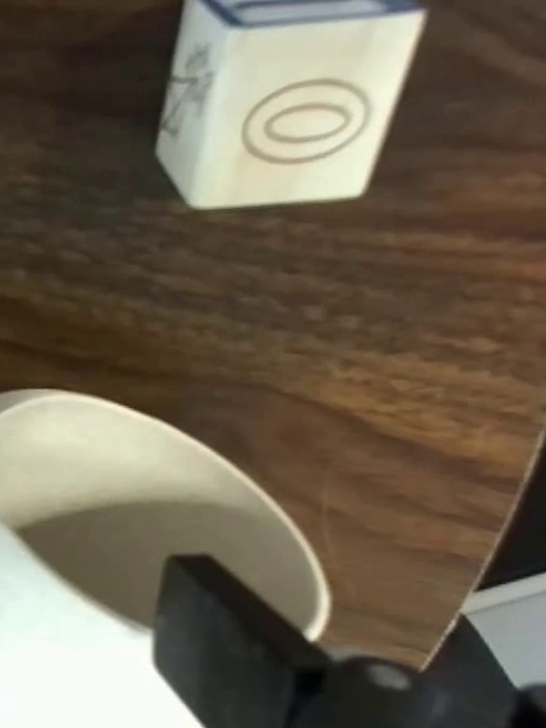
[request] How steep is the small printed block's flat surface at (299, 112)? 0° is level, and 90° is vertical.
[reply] 3 deg
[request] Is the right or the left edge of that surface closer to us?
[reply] left
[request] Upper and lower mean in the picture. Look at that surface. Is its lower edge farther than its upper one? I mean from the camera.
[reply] yep
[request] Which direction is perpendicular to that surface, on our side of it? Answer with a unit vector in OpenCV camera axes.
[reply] [0.33, 0.53, -0.78]
